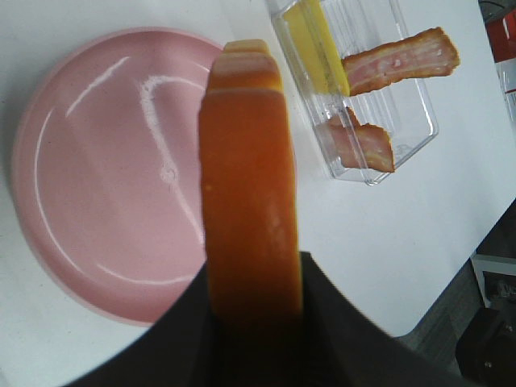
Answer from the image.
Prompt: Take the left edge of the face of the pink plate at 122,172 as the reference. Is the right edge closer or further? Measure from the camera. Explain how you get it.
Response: Normal (right, down, forward): (0.60, -0.05, -0.80)
Result: further

